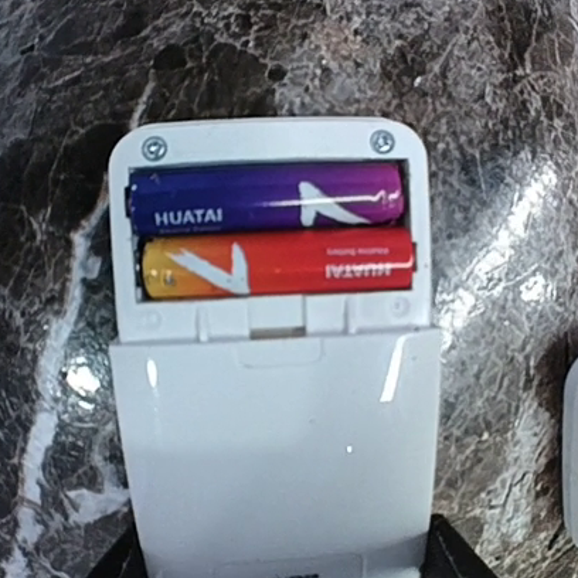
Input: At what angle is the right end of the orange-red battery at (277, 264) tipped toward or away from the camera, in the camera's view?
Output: away by 3°
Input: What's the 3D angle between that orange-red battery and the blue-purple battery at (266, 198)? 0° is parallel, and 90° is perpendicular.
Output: 2°
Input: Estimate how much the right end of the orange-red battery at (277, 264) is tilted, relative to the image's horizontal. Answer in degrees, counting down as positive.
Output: -3
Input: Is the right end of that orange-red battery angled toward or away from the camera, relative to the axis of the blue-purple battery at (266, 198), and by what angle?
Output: toward by 2°
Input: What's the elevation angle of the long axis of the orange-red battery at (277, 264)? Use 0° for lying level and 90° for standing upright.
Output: 1°
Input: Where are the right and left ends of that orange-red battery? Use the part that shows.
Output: (413, 259) and (141, 270)
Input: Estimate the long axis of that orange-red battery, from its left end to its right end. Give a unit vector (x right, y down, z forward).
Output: (1.00, -0.05, 0.07)
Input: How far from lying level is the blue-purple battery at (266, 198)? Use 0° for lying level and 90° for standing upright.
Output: 1°
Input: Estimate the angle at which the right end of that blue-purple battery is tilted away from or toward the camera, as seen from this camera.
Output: away by 4°
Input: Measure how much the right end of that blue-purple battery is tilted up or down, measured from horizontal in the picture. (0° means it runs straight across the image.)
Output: up by 2°
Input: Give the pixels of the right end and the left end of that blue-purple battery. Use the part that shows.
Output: (404, 194) and (128, 206)
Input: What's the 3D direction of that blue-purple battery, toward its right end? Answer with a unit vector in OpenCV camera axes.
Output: (0.99, -0.05, 0.10)
